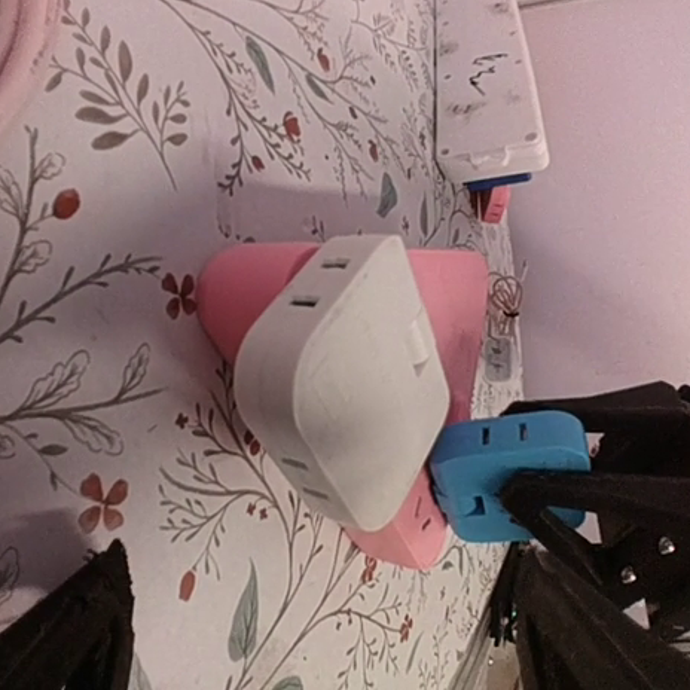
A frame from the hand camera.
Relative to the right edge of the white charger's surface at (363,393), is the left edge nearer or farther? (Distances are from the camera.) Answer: nearer
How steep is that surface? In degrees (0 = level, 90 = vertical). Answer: 13°
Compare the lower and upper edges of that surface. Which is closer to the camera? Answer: the upper edge
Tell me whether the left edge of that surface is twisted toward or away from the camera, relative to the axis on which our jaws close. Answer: toward the camera
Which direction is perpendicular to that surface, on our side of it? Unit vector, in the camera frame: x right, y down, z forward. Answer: (0.81, 0.12, -0.58)
